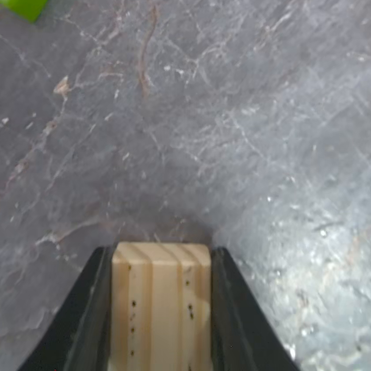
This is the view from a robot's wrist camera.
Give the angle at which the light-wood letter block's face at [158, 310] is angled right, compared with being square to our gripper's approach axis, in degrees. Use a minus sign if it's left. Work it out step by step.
Normal (right, down, forward): x=0.07, y=0.06, z=-1.00
Fingers: x=-0.07, y=-0.67, z=0.74
Result: -1
